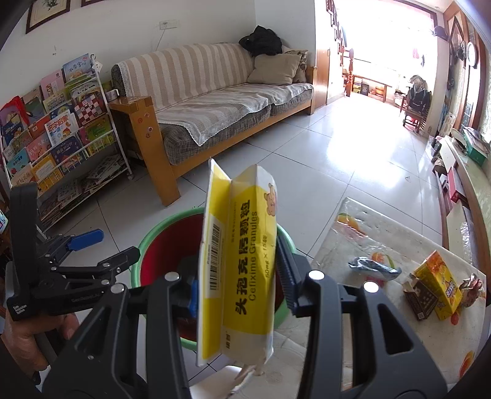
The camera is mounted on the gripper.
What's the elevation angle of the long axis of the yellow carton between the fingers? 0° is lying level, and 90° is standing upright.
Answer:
14 degrees
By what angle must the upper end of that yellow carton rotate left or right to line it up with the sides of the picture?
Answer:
turn it 2 degrees left
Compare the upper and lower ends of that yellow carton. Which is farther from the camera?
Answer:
upper
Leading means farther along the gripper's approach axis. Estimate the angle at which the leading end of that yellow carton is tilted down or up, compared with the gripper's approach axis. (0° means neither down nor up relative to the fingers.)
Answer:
42 degrees up
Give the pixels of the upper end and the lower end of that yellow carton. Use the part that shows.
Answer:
(x=241, y=160) and (x=234, y=368)
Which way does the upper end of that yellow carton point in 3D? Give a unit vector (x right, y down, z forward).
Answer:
x=0.02, y=-0.86, z=0.51
